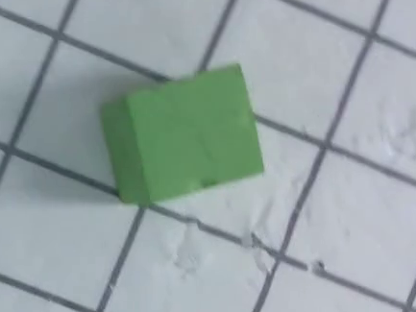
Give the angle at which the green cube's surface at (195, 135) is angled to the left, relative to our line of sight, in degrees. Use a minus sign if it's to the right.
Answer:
-19
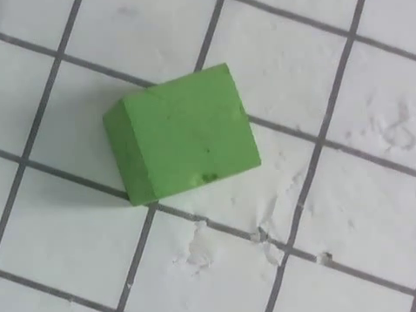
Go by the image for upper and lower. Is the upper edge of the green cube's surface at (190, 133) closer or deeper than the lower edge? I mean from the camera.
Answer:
Deeper.
